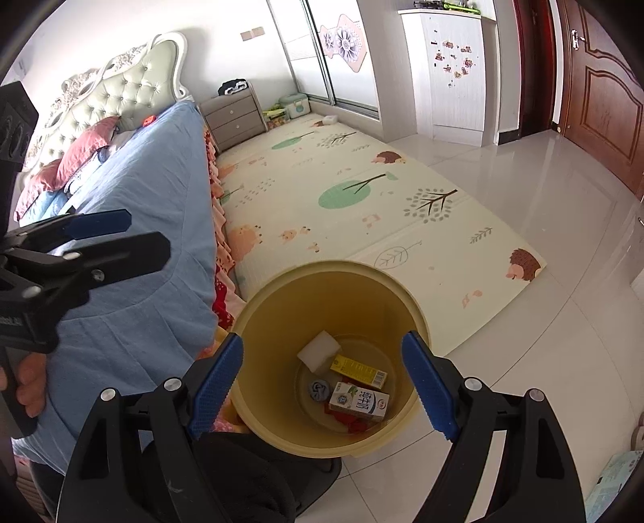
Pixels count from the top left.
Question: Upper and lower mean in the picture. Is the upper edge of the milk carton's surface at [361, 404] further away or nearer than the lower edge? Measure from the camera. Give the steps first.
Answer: Normal (right, down, forward): [-0.11, -0.73, -0.67]
Result: further away

